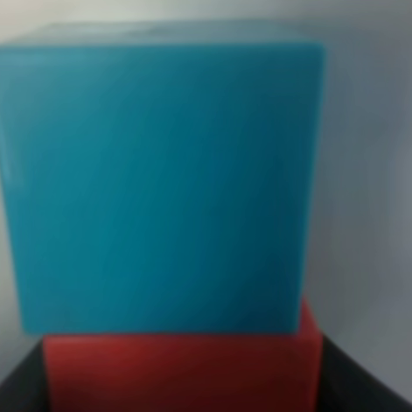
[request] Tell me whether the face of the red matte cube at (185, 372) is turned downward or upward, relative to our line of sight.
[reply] Downward
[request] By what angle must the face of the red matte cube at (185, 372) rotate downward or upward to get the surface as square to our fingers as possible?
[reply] Turn it upward by 1 degree
